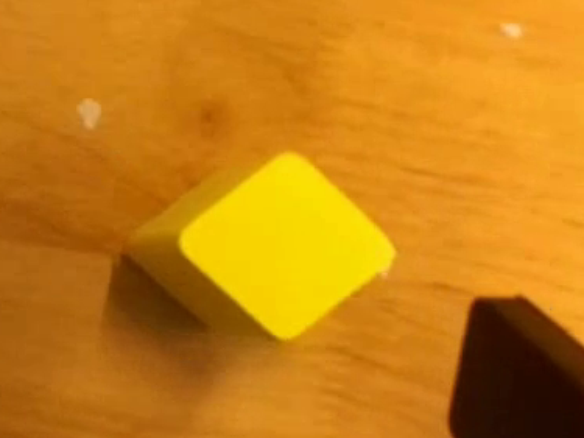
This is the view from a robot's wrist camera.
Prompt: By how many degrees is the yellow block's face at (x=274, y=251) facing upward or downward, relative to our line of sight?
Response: upward by 4°

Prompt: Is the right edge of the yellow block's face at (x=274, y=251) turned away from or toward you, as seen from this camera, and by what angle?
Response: away from me by 23°

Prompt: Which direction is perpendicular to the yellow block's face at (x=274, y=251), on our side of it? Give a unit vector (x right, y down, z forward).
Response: [0.41, -0.09, -0.91]

